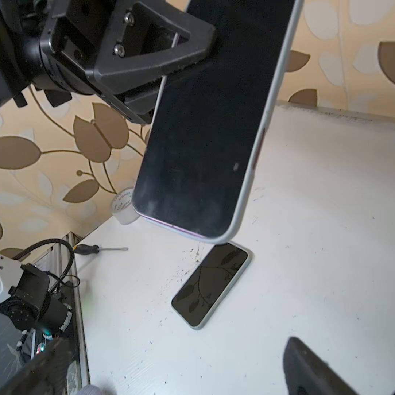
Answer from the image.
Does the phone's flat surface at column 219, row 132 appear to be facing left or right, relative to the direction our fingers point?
Left
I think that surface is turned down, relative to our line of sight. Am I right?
No
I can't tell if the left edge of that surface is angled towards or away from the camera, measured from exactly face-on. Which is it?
Away
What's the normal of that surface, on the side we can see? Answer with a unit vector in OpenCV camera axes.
[-0.40, -0.20, -0.89]
